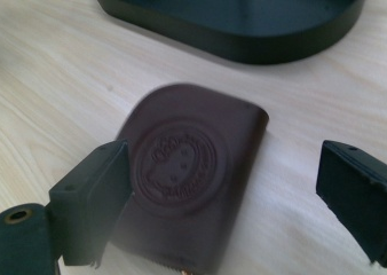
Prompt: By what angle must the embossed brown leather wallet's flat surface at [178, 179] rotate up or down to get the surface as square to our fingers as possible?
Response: turn it 44 deg down

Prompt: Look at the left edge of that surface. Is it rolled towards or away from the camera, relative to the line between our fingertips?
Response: away from the camera

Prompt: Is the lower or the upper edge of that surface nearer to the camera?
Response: the lower edge

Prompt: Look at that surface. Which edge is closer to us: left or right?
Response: the right edge

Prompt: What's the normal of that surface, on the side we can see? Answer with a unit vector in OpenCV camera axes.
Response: [-0.25, -0.44, -0.87]

